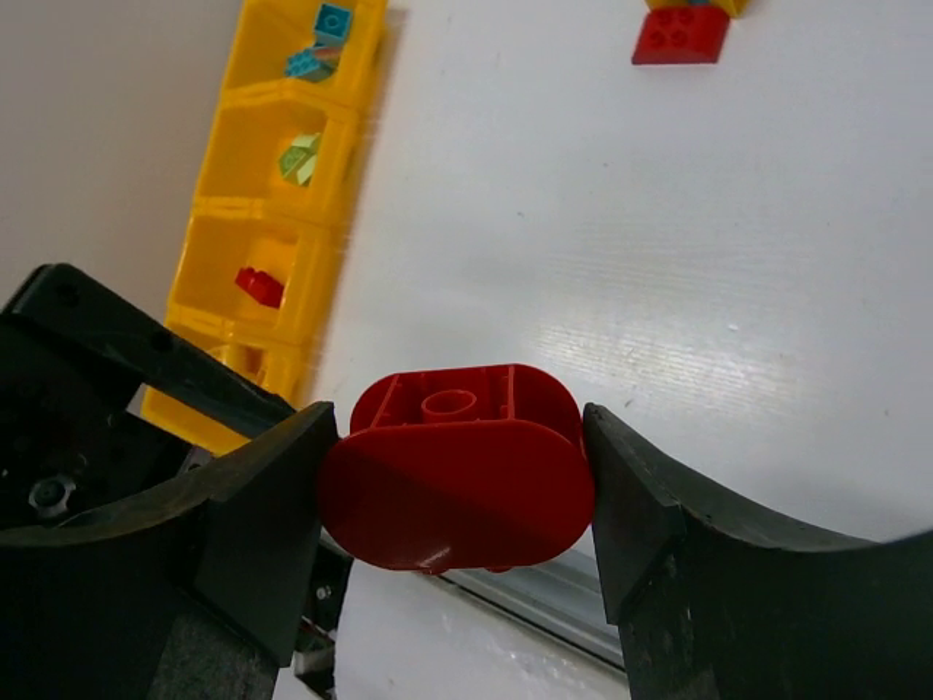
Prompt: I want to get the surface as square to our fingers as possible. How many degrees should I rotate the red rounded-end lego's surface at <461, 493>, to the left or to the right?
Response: Turn it to the right by 5°.

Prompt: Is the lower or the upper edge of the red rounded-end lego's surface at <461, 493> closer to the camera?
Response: The upper edge.

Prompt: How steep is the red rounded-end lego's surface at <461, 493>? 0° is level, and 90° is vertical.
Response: 38°.

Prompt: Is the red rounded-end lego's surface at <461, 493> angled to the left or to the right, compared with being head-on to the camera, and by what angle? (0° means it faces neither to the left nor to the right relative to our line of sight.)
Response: To the left by 7°.

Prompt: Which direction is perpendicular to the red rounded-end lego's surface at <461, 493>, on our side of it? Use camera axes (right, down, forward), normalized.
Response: (-0.10, 0.24, -0.97)

